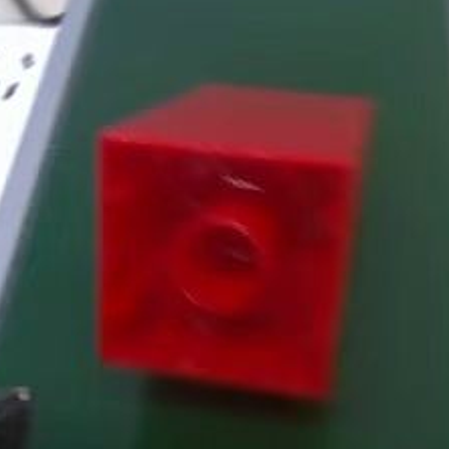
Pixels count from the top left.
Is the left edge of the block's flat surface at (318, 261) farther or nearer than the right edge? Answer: Farther
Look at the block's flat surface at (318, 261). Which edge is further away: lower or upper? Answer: The lower edge
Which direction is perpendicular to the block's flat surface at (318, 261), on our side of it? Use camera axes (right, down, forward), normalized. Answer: (-0.34, 0.28, -0.90)
